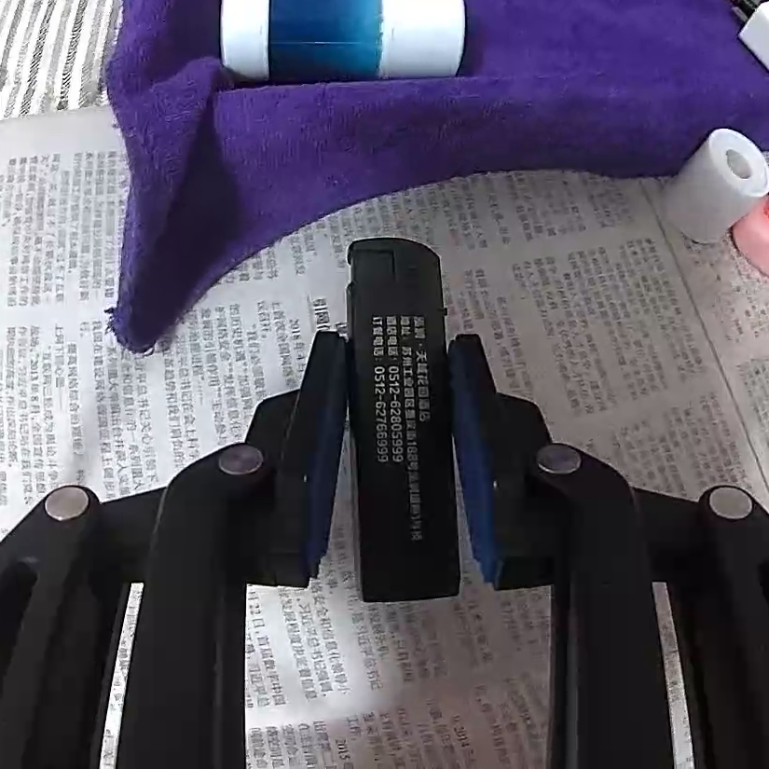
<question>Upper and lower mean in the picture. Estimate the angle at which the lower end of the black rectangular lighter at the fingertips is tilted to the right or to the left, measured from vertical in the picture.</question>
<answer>Right by 4 degrees</answer>
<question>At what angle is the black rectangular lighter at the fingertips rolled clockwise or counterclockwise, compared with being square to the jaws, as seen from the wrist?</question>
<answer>CCW by 5 degrees</answer>
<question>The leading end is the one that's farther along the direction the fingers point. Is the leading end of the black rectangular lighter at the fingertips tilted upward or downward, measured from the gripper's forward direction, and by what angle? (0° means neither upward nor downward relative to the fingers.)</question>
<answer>Up by 47 degrees</answer>
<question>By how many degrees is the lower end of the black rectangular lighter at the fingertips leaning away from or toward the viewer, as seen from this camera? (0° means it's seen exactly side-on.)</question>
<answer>Toward by 6 degrees</answer>
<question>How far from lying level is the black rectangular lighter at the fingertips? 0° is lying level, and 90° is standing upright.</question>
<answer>4 degrees</answer>
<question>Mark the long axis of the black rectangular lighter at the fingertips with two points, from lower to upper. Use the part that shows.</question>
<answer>(415,599) and (391,237)</answer>
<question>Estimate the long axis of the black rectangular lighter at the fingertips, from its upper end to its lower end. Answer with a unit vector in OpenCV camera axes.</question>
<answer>x=0.06, y=0.99, z=-0.16</answer>
